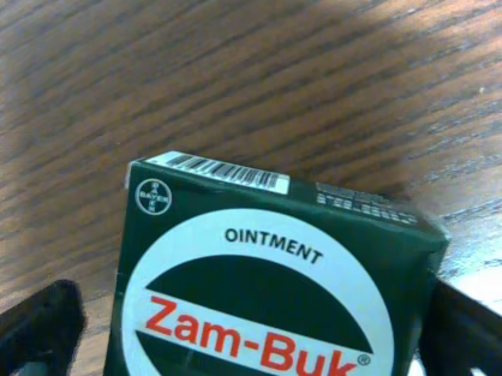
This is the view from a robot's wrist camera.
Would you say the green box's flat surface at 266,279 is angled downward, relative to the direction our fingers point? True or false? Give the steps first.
Normal (right, down, forward): x=-0.14, y=0.17, z=-0.98
Fingers: x=-0.02, y=-0.50, z=0.86
Result: False
